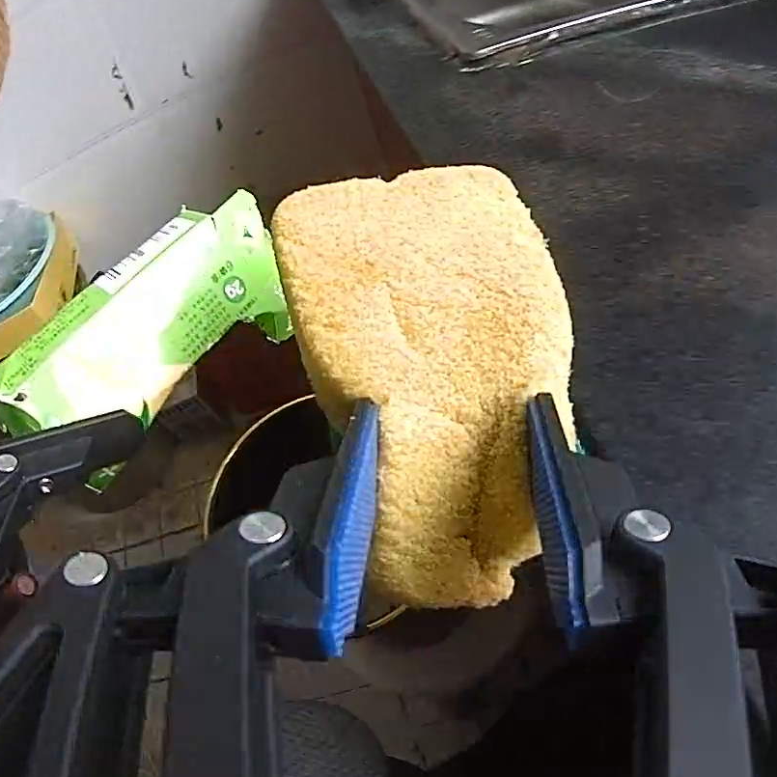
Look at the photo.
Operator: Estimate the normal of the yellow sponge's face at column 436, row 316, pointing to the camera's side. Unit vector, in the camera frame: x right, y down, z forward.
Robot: [-0.04, -0.32, -0.95]
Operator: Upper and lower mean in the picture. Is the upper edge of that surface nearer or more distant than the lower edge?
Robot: More distant
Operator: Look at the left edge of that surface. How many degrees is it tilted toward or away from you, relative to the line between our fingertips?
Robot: 3 degrees toward
